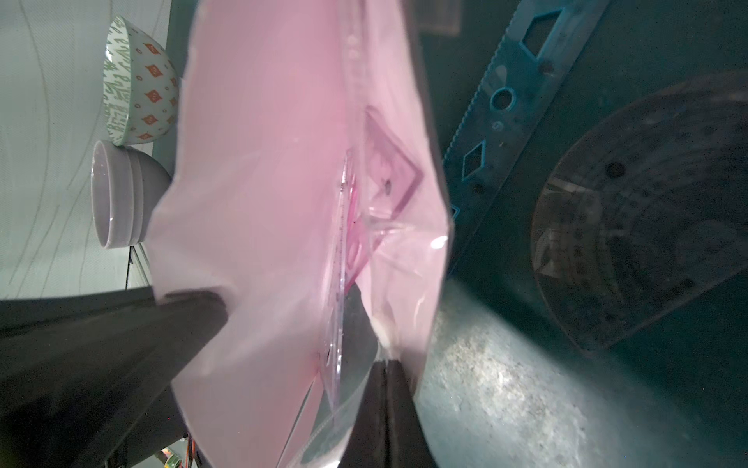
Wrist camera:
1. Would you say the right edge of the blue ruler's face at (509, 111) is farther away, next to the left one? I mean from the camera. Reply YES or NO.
NO
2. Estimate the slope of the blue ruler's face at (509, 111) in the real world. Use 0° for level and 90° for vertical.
1 degree
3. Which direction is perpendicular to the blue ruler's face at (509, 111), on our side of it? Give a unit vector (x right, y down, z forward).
[-0.57, 0.05, -0.82]
